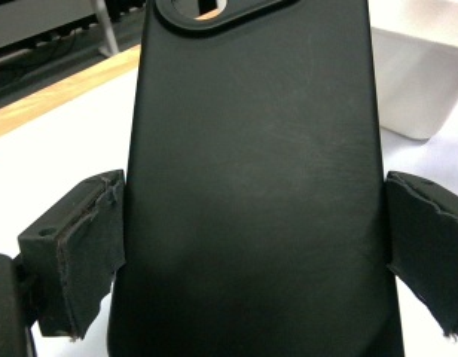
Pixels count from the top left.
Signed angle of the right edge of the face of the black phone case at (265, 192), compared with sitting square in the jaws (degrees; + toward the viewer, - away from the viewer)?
-2

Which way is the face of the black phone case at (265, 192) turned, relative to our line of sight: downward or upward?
upward

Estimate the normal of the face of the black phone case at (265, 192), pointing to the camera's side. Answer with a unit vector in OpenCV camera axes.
(0.05, -0.22, -0.97)

